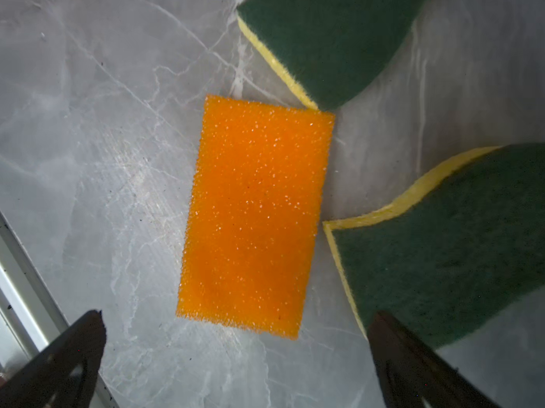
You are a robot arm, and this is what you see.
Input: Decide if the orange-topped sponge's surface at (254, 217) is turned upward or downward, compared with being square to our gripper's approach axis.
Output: Up.
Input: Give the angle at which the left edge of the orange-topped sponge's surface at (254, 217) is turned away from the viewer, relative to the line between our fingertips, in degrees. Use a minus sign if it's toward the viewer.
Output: 5
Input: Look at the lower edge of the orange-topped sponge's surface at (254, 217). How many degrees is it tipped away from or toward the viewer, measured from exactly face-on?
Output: 11 degrees away.
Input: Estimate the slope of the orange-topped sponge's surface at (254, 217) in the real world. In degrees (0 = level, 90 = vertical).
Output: 2 degrees.
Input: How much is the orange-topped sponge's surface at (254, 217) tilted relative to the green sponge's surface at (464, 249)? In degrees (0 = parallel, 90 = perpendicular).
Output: 1 degree.
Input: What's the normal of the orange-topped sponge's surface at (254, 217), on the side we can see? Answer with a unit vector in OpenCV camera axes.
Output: x=0.05, y=0.15, z=-0.99
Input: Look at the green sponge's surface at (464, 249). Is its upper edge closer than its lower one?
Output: Yes.
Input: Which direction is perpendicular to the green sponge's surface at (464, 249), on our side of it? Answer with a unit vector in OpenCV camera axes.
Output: x=0.04, y=0.15, z=-0.99
